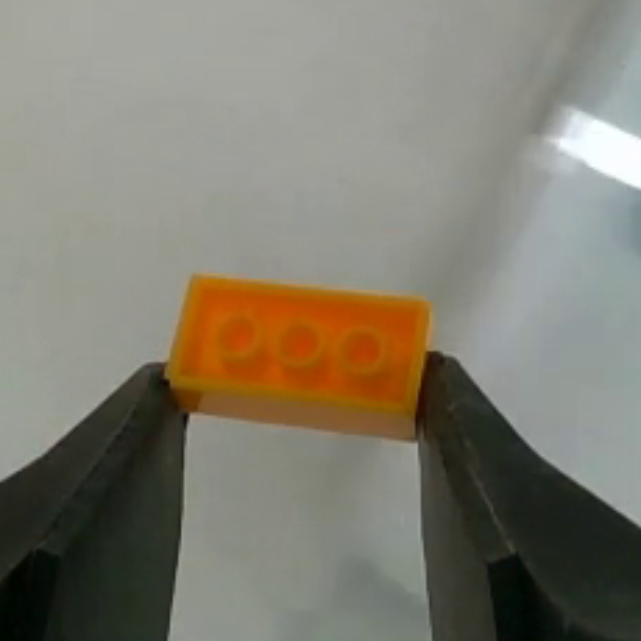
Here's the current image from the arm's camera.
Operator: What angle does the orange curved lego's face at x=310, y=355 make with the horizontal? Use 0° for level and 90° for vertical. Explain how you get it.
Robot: Normal (right, down, forward): x=-0.07, y=-0.43, z=-0.90
Up: x=-0.30, y=0.04, z=-0.95
Result: 31°
